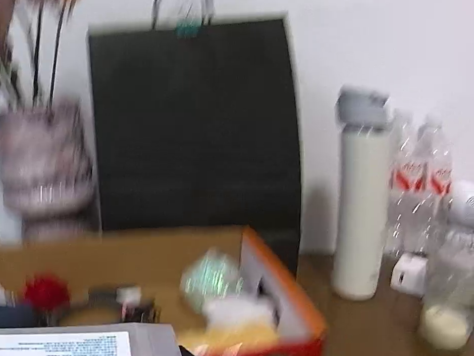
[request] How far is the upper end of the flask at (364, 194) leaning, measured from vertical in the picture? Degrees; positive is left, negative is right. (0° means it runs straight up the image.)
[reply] -3
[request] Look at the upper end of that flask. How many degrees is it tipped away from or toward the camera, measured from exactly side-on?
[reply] 10° toward the camera.
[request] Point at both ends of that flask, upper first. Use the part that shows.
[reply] (362, 88) and (350, 300)
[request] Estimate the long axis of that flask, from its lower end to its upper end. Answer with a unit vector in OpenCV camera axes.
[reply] [-0.01, -0.99, -0.15]
